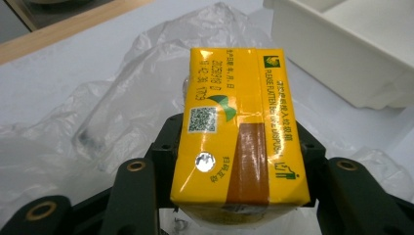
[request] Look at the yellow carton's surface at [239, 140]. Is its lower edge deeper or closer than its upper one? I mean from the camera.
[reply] closer
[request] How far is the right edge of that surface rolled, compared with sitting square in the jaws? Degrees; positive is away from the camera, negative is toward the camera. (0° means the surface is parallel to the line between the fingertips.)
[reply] -2
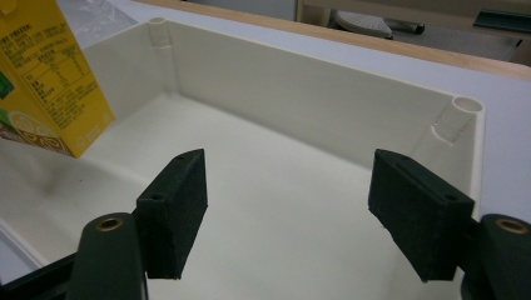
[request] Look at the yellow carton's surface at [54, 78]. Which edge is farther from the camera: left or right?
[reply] right
